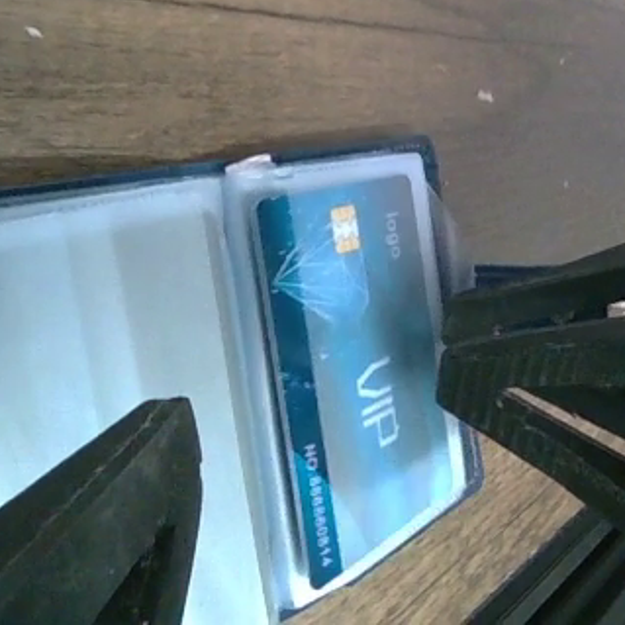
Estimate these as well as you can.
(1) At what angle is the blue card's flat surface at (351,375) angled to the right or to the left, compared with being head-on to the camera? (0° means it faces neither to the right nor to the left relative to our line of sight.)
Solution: To the right by 46 degrees
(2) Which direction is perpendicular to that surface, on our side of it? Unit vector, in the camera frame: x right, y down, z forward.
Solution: [0.67, 0.04, -0.74]
